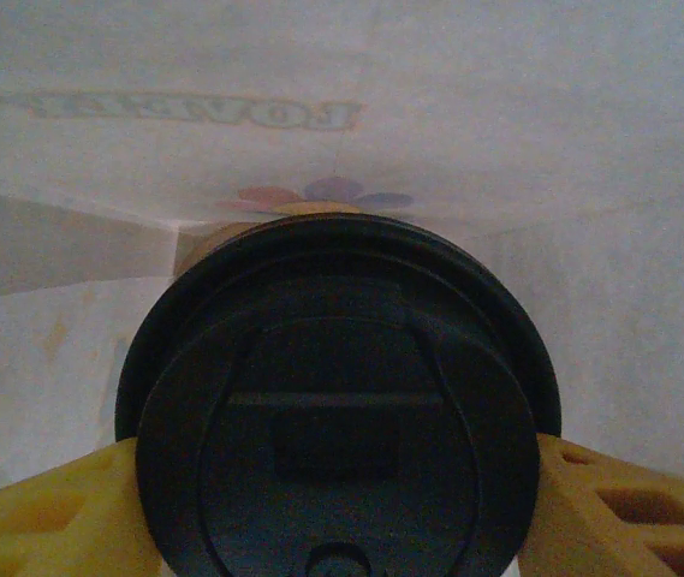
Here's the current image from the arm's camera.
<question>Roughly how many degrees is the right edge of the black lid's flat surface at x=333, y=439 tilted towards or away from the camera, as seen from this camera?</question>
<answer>Away by 3°.</answer>
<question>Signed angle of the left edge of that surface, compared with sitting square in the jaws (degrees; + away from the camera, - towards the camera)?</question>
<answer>-3</answer>
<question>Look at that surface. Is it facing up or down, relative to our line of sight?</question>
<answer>Down.</answer>
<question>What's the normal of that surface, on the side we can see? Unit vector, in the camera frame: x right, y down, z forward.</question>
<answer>(0.06, 0.18, -0.98)</answer>
